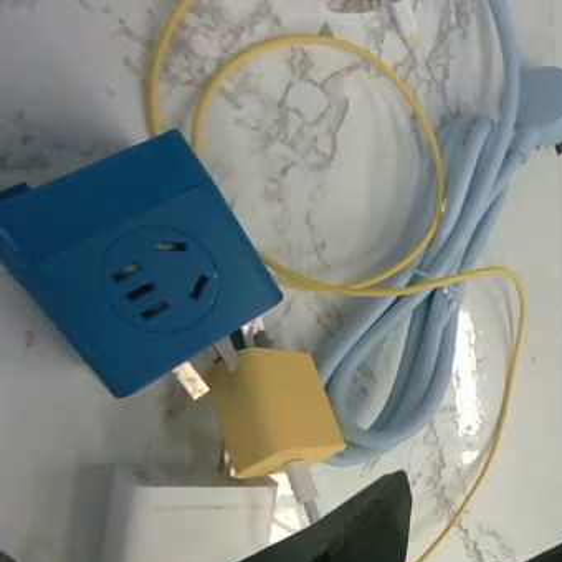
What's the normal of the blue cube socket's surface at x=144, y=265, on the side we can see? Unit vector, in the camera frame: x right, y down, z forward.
(0.36, 0.04, -0.93)
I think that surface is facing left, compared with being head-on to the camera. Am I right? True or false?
False.
